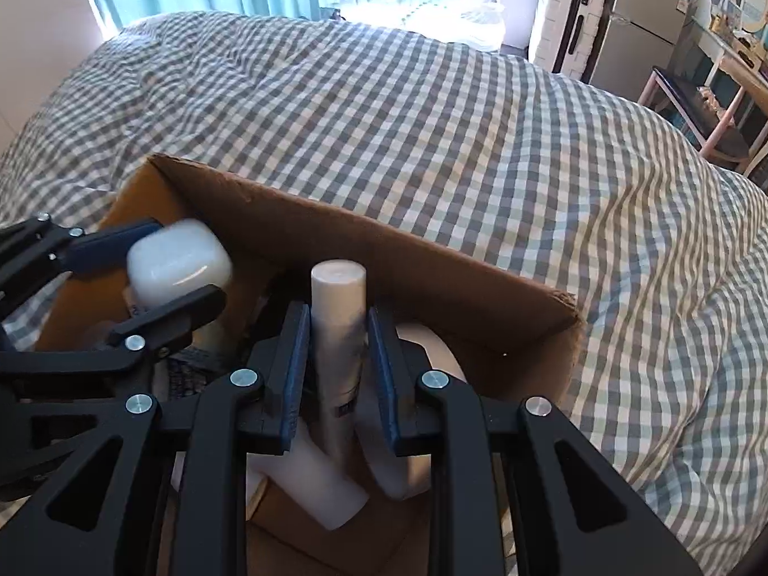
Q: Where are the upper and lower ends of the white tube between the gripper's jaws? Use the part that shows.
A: [343, 260] and [334, 467]
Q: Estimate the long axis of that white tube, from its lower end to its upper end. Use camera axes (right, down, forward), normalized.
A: [0.09, -0.81, -0.58]
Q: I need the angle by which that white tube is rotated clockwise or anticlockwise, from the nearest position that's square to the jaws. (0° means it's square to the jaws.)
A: Clockwise by 1 deg.
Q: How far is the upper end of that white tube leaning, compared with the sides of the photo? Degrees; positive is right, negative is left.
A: 2
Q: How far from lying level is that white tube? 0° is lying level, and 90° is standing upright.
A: 58 deg.
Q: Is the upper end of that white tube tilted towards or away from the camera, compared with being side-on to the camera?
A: Towards the camera.
